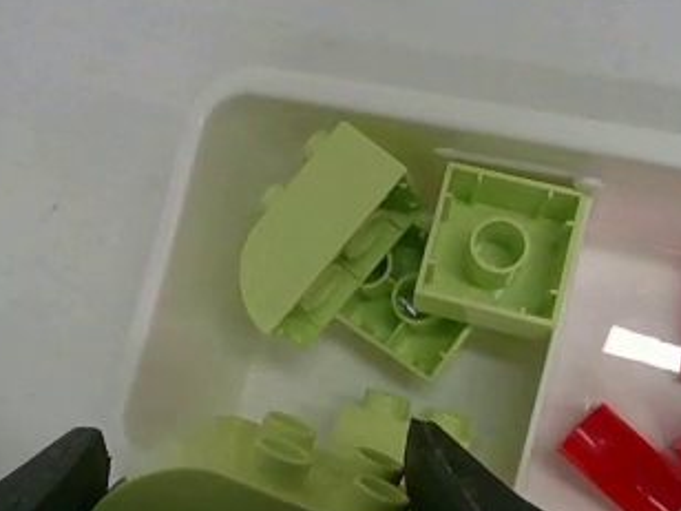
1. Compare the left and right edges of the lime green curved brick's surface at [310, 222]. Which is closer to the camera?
right
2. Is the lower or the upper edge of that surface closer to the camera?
lower
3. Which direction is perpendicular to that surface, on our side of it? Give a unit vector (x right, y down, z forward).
x=-0.22, y=-0.21, z=-0.95
